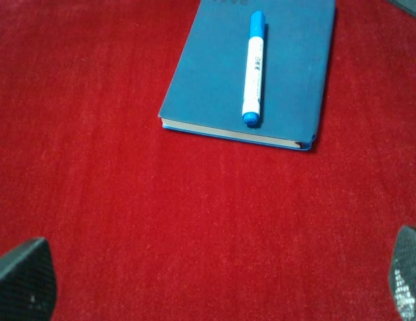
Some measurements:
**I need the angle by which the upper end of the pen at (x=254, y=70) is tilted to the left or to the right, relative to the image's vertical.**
Right by 4 degrees

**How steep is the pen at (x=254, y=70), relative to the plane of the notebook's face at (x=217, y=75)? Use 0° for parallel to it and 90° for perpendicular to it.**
1 degree

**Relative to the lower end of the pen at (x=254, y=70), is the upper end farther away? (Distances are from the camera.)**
Yes

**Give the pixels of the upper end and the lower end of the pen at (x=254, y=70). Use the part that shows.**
(x=258, y=11) and (x=250, y=125)

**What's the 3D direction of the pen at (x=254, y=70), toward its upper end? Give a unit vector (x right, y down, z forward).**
x=0.11, y=-0.86, z=0.49

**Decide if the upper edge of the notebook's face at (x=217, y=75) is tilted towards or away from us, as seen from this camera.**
Away

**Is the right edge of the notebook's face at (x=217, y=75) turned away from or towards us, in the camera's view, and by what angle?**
Towards by 3 degrees

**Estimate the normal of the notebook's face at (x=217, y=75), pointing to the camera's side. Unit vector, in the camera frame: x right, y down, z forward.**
x=-0.06, y=-0.49, z=-0.87

